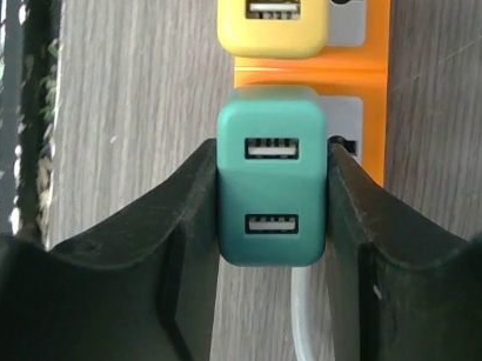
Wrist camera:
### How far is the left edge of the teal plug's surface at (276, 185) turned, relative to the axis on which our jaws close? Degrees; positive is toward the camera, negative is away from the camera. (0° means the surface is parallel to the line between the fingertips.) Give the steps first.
Normal (right, down, forward): (-0.07, 0.26, -0.96)
Line between the fingertips: (1.00, 0.00, -0.08)
Result: 0

